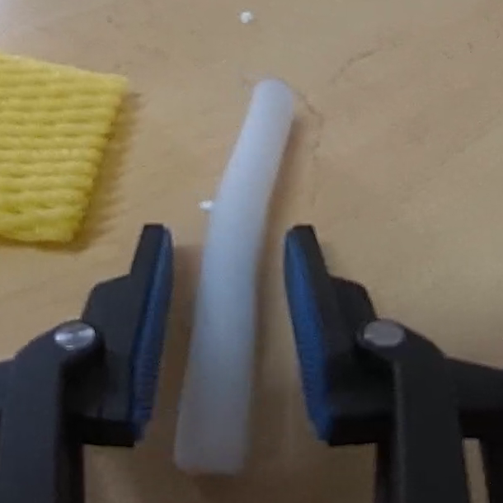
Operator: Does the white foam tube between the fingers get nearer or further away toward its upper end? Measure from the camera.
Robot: Further away.
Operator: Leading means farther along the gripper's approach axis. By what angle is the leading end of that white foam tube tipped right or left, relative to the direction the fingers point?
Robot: Right by 11°.
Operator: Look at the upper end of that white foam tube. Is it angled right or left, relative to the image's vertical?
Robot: Right.
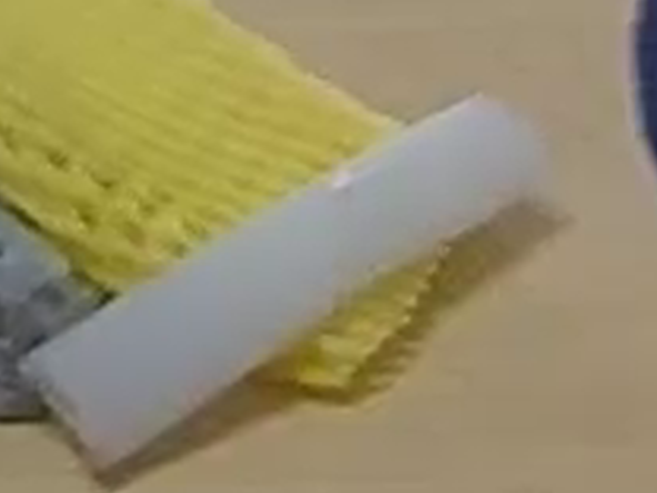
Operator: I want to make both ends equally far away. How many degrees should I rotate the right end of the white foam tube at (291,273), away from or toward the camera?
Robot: Turn it toward the camera by 33°.
